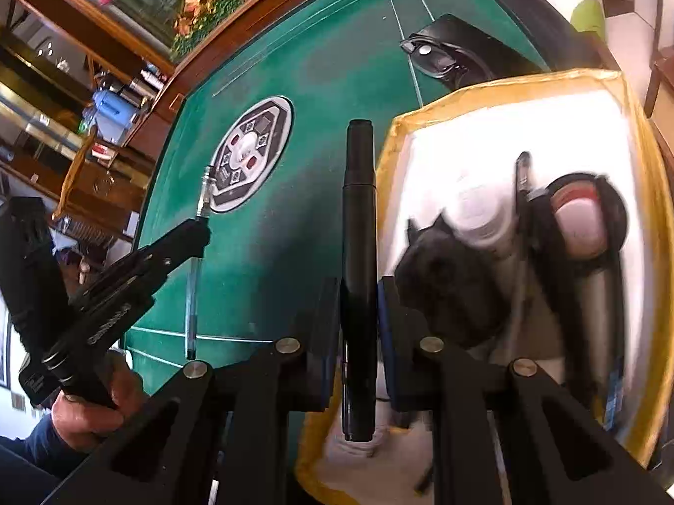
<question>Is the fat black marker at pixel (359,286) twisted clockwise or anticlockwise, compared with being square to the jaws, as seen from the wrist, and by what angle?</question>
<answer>0°</answer>
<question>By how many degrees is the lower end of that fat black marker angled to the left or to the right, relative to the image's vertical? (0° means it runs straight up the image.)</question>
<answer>0°</answer>
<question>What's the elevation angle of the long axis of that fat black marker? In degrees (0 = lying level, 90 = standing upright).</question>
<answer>7°</answer>
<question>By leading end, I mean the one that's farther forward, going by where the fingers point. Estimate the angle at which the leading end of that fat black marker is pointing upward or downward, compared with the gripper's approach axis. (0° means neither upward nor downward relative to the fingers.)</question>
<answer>up by 56°</answer>
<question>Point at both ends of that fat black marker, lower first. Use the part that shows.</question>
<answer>(358,451) and (360,119)</answer>
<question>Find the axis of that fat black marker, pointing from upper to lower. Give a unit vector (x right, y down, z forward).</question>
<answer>(-0.02, 0.98, -0.17)</answer>
